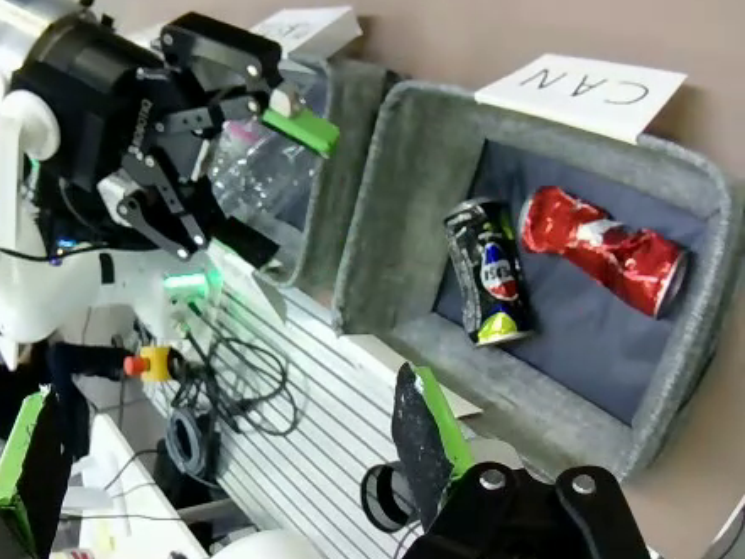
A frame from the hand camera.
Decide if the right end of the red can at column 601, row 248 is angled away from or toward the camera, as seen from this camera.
toward the camera
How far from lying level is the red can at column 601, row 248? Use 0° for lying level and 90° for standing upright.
4°
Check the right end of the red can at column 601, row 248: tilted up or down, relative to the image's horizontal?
down
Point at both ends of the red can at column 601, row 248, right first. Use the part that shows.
column 677, row 292 and column 523, row 207
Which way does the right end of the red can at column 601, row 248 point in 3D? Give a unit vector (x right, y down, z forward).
(0.62, 0.45, -0.64)
